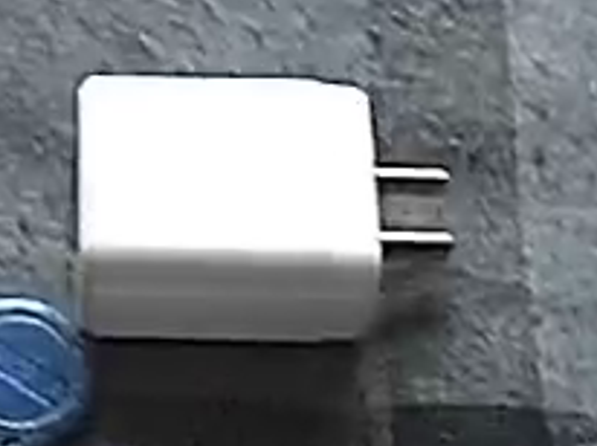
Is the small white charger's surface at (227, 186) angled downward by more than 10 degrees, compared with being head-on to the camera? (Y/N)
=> N
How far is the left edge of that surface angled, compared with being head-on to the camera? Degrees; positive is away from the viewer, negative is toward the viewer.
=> -7
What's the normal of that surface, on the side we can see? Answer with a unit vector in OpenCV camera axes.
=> [0.14, -0.50, -0.86]
